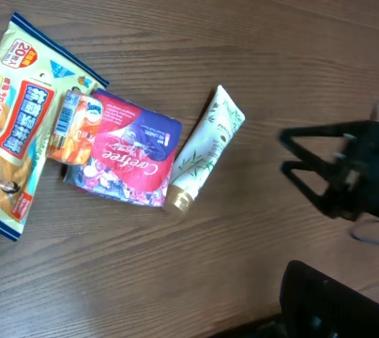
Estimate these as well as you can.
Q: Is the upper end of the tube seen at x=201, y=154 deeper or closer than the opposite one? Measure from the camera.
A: deeper
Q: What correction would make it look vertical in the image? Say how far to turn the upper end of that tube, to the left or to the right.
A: turn it left by 30 degrees
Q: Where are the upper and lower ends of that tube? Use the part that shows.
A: x=236, y=92 and x=168, y=211
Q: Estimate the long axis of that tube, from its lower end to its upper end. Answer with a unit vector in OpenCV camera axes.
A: (0.44, -0.77, 0.46)
